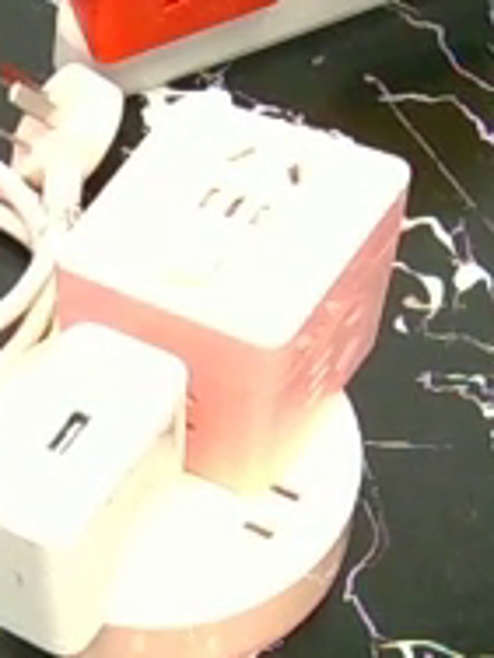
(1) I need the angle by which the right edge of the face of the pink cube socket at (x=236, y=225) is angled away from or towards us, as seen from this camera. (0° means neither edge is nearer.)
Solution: 2° away from us
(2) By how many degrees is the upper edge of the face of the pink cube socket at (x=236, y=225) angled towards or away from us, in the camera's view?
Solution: 43° away from us
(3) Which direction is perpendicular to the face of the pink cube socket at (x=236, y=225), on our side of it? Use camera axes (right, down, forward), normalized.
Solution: x=0.04, y=-0.64, z=-0.77
